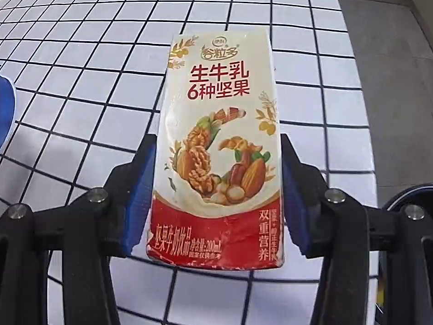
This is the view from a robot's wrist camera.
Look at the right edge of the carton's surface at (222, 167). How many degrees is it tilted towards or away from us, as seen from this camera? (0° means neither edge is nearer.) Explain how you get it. Normal (right, down, forward): [-0.14, -0.25, -0.96]
Result: towards us by 7°
